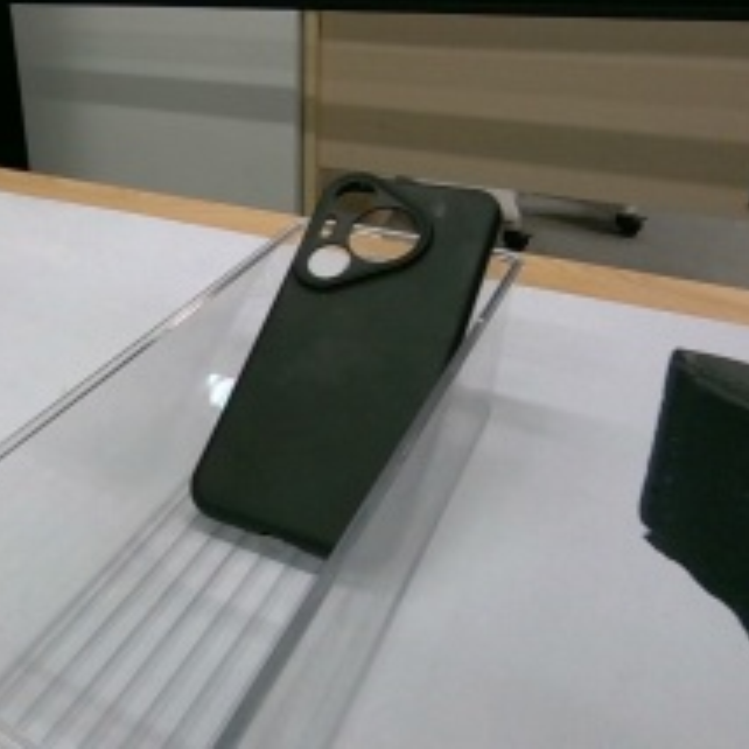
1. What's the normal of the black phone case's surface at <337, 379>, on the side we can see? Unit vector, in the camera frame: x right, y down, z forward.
(-0.10, -0.48, -0.87)
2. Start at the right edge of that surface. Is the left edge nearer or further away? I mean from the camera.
Further away.
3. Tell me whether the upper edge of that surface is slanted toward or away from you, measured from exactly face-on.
Away.
